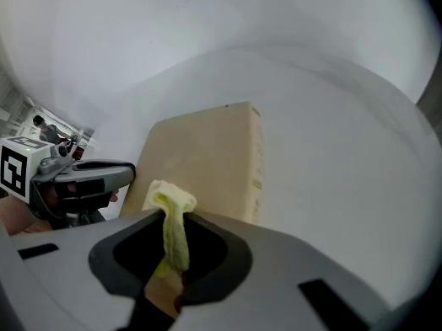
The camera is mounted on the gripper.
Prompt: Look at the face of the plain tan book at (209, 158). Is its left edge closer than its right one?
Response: No.

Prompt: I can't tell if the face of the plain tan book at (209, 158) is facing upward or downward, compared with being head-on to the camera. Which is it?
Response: Up.

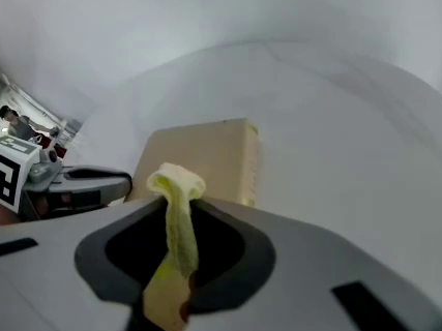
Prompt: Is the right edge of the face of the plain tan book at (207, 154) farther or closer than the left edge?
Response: Closer.

